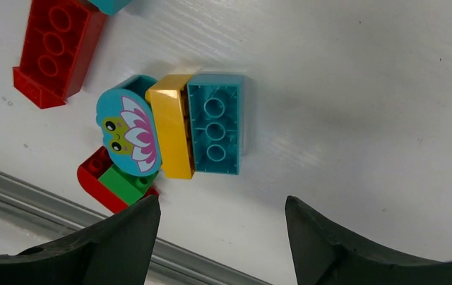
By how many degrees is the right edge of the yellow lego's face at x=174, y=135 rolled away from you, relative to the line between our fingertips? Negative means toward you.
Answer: -7
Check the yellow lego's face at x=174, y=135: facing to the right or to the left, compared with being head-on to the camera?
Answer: left
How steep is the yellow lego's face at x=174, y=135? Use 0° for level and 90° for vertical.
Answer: 1°
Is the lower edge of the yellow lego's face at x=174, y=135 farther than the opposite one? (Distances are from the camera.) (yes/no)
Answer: yes
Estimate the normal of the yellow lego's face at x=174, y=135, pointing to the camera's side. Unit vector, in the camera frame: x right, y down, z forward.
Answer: [-0.15, 0.46, -0.88]
